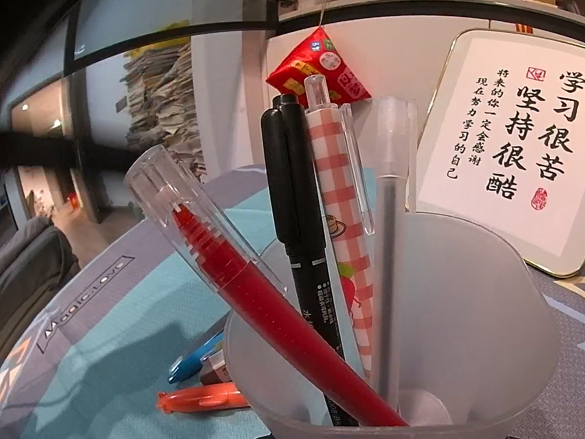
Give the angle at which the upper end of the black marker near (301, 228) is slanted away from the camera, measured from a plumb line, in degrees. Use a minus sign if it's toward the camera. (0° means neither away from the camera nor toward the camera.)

23

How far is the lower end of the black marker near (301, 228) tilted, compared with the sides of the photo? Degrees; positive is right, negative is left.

11

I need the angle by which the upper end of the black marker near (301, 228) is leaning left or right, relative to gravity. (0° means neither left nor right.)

Left by 3 degrees

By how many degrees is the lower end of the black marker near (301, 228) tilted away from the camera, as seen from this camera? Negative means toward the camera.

3

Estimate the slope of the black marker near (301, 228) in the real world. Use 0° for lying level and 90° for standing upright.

67 degrees

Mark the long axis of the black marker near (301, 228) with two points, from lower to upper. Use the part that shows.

(331, 362) and (280, 95)

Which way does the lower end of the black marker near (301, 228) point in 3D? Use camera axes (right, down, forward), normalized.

(0.21, 0.98, 0.00)

